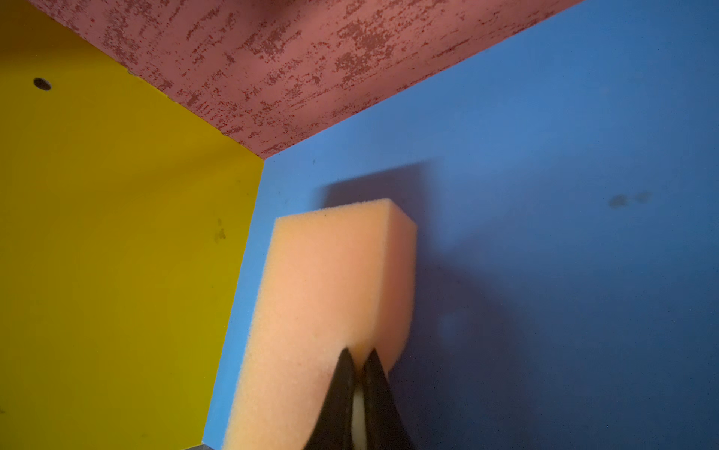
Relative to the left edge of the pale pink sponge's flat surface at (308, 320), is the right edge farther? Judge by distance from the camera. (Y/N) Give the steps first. Normal (right, down, forward): [-0.53, -0.34, -0.77]
Result: N
